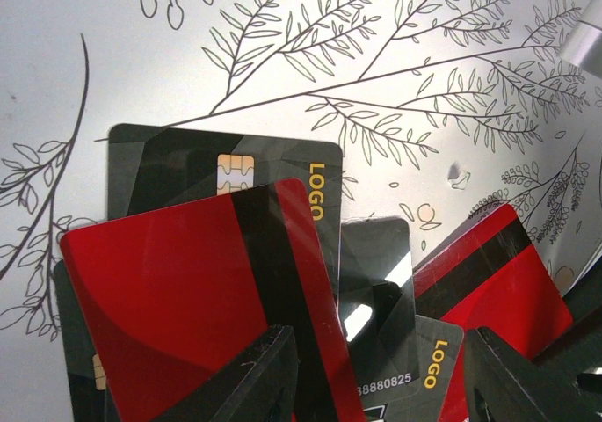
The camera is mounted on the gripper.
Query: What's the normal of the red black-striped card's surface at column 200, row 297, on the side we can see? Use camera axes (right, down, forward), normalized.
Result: x=0.24, y=0.00, z=-0.97
